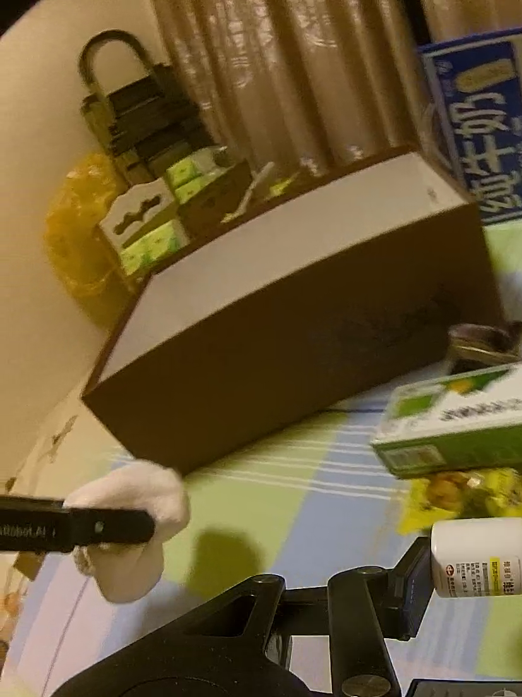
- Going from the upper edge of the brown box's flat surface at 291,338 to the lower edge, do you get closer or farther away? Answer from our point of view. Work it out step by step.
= Normal (right, down, forward): x=-0.04, y=0.56, z=-0.83
Result: farther away
